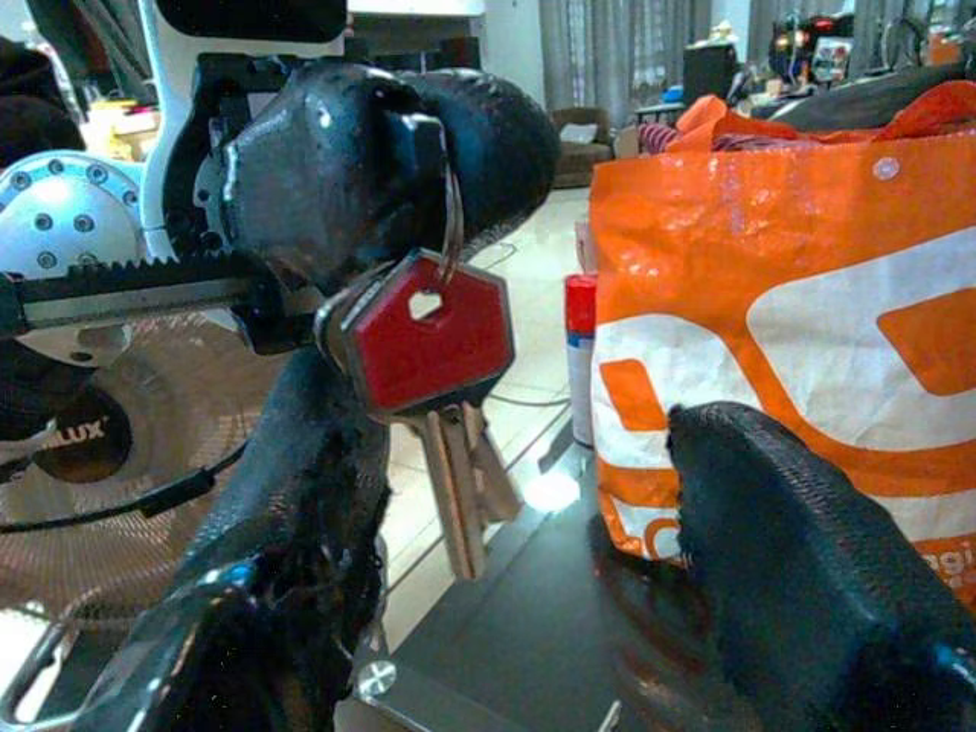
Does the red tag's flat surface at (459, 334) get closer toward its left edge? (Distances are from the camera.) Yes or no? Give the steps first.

Normal (right, down, forward): x=0.65, y=0.27, z=-0.71
Result: Yes

